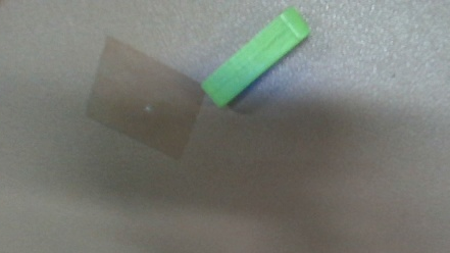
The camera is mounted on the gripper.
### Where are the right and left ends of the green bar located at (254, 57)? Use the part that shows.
(302, 16) and (210, 96)

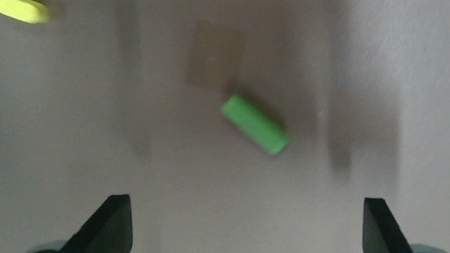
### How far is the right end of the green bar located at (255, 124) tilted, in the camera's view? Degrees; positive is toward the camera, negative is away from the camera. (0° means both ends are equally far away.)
-6

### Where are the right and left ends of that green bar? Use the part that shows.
(283, 147) and (227, 101)

